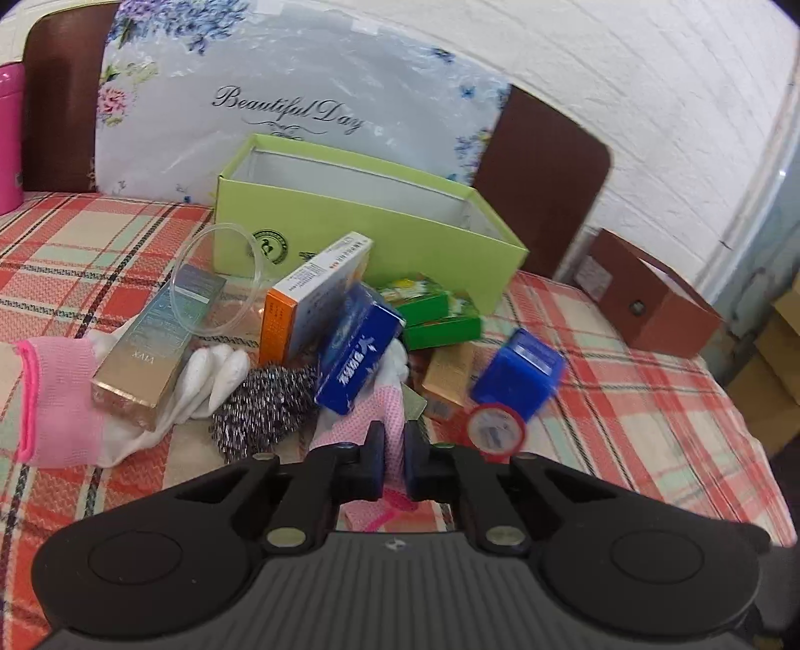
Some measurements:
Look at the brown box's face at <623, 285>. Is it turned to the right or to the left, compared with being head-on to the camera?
To the left.

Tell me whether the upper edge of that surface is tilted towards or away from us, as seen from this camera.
Away from us.

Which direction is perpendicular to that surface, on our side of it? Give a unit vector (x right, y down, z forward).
[-0.92, -0.10, -0.38]

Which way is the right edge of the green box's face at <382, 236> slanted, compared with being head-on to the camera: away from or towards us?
Away from us.

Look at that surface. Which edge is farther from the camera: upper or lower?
The lower edge.

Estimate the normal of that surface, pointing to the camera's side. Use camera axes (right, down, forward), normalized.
[0.17, 0.67, -0.73]

